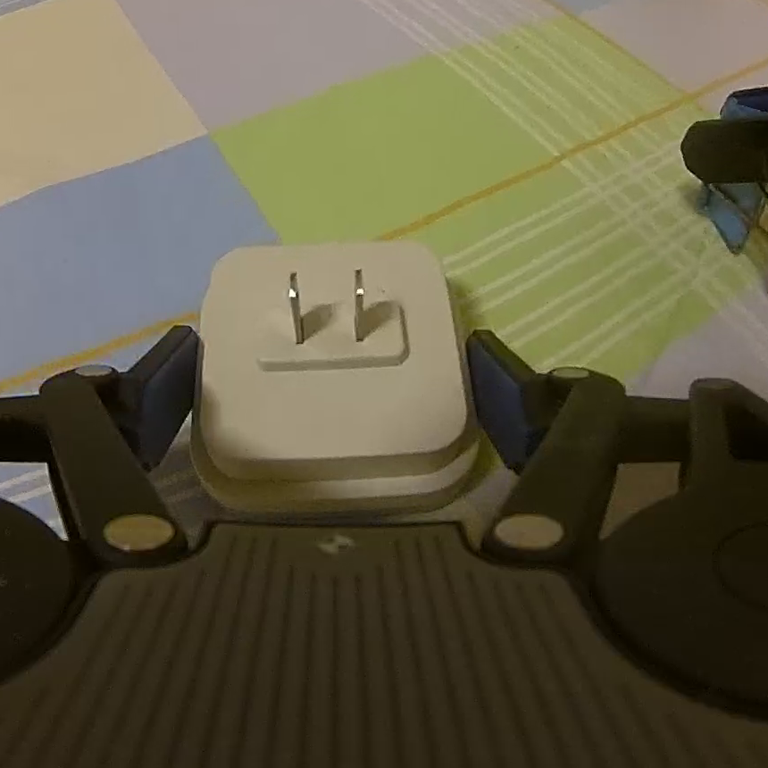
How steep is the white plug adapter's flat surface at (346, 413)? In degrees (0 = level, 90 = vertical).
1°
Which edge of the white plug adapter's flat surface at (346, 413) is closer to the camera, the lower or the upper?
The lower edge
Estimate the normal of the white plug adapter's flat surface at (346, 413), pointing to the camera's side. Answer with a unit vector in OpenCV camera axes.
[0.03, -0.45, -0.89]
